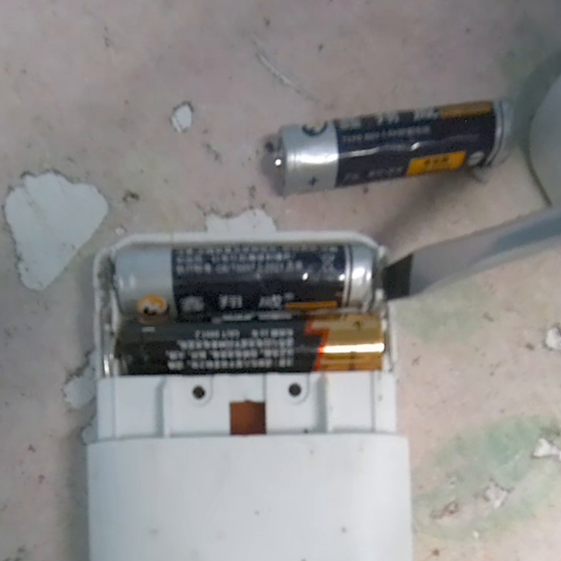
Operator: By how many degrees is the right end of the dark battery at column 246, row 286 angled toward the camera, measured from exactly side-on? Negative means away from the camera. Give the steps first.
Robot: Ends: right column 377, row 275; left column 115, row 297
Axis, left to right (right, down, forward): (0.99, -0.07, 0.10)
Result: -2
